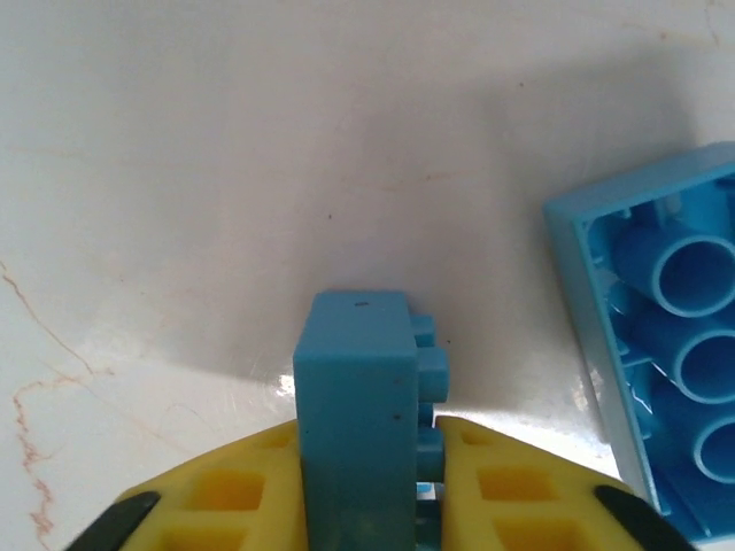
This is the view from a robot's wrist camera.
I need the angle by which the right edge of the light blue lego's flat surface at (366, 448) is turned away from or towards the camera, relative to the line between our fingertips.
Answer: 1° towards
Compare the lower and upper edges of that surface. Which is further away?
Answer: lower
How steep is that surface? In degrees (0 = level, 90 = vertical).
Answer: 5°
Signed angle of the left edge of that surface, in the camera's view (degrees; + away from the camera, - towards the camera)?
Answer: 3
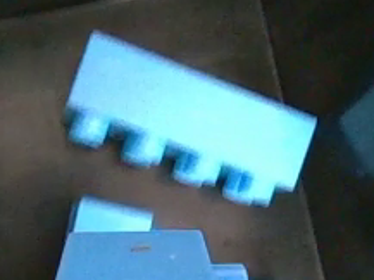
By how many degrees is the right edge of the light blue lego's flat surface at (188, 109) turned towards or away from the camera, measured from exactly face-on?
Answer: 10° away
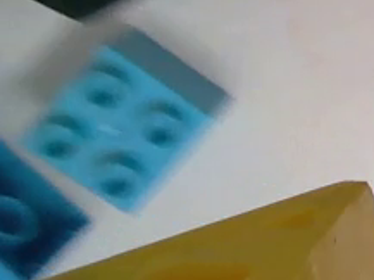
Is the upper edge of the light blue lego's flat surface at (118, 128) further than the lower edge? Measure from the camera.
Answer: no
